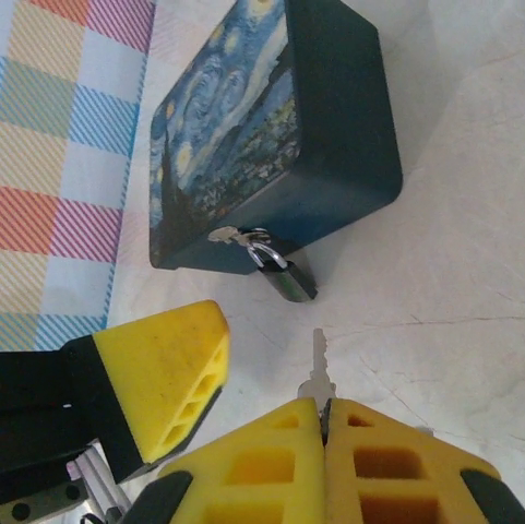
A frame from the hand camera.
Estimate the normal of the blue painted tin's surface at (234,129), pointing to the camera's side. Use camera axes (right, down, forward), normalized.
x=-0.83, y=-0.12, z=-0.55

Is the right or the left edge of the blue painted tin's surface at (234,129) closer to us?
right

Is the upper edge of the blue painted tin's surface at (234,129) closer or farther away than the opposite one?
farther away

